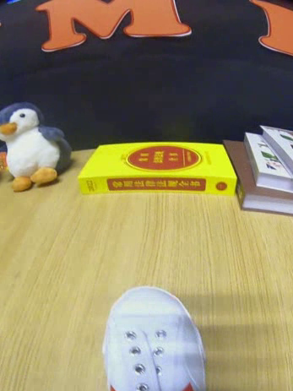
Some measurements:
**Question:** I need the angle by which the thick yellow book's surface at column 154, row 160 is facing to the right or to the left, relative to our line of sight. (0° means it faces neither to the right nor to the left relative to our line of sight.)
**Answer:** 6° to the left

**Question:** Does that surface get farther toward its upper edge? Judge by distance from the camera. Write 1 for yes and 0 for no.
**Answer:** 1

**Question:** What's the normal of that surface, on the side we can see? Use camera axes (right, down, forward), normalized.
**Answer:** [-0.06, -0.83, -0.55]

